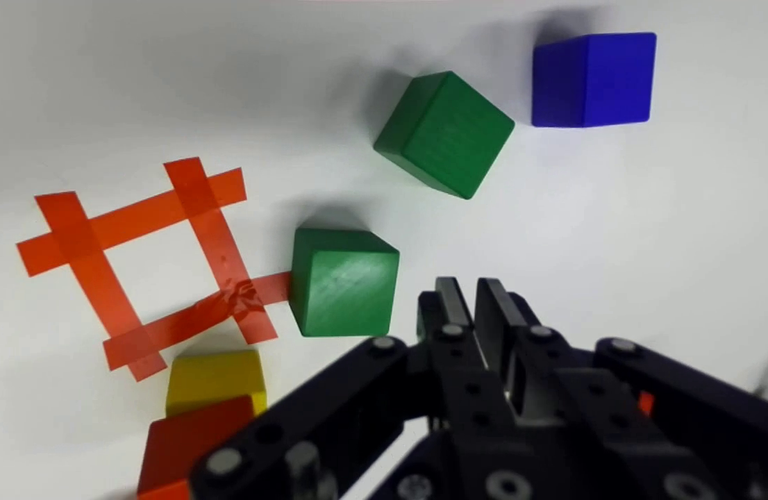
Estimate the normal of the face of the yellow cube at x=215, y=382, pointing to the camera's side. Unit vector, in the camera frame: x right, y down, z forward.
[0.05, -0.96, -0.28]
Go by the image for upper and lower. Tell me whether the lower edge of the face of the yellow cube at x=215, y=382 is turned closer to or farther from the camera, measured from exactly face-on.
closer to the camera
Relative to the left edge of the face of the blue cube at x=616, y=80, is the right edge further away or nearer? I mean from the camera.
further away
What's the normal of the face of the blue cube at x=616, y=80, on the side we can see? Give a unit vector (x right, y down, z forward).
[0.34, 0.28, -0.90]
